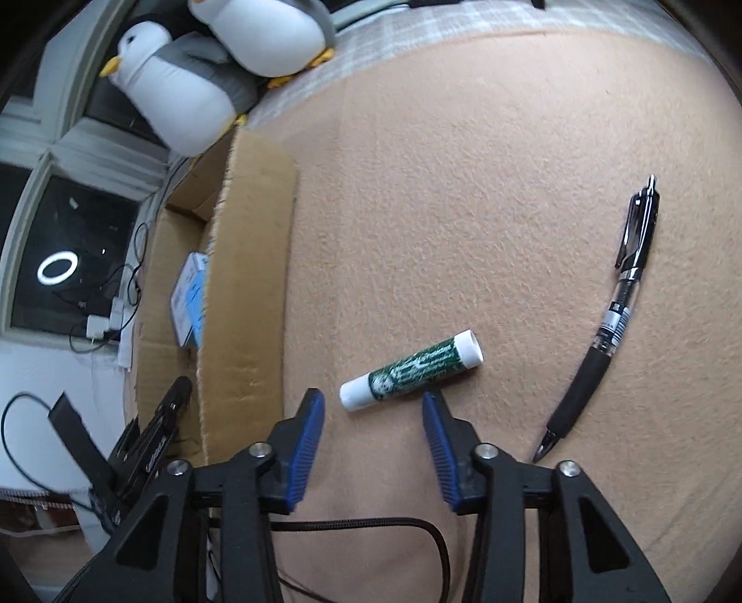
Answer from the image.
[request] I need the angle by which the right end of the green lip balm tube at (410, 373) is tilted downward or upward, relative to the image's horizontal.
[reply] 22 degrees up
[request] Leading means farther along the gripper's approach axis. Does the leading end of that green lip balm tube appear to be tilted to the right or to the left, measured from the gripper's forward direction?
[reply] Left
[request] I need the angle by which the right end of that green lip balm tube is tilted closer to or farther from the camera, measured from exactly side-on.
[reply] 23 degrees closer
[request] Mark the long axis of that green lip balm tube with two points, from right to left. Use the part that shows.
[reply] (478, 344) and (340, 400)
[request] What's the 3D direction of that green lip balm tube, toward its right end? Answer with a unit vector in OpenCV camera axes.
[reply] (0.81, -0.44, -0.38)
